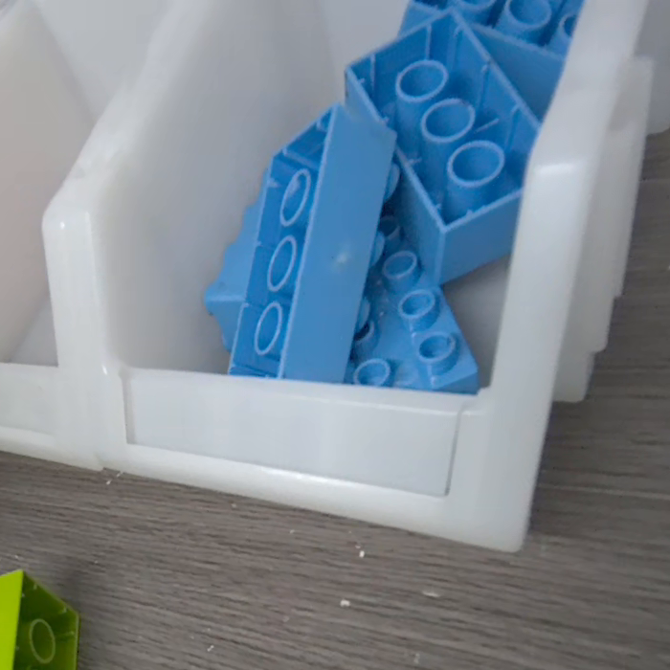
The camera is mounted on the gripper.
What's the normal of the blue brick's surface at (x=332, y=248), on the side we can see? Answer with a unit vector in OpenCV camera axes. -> [0.55, -0.16, -0.82]
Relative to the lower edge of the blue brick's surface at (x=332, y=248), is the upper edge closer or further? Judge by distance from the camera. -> Further
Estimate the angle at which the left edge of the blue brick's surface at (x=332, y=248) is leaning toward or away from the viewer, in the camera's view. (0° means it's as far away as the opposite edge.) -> Toward the viewer by 34 deg
